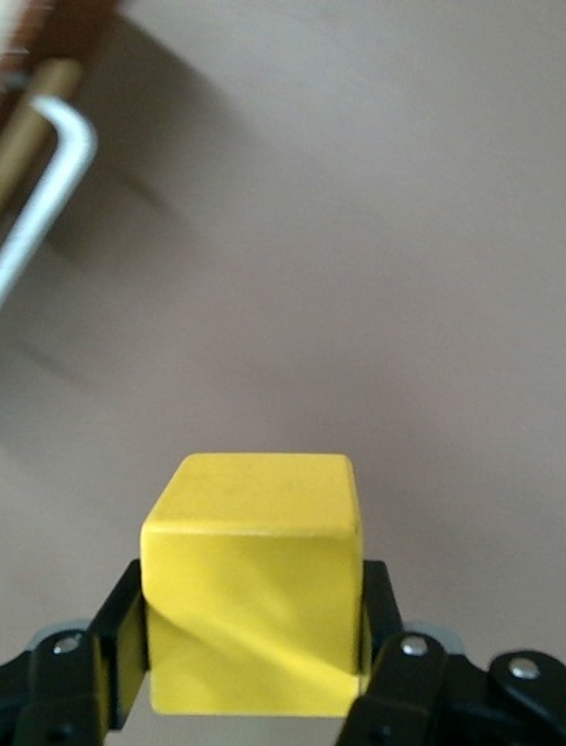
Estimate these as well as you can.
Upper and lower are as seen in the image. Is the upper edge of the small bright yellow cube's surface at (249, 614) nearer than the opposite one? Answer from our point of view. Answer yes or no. yes
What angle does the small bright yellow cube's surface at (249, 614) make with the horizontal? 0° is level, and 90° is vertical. 8 deg
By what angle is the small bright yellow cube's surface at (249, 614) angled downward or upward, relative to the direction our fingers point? downward by 3 deg
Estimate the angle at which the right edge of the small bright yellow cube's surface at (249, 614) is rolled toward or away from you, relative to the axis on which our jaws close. toward me by 1 deg
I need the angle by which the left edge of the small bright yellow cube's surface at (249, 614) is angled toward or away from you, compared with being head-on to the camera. away from me by 5 deg
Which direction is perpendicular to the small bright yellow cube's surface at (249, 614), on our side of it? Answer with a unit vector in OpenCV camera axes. [-0.03, 0.17, -0.99]
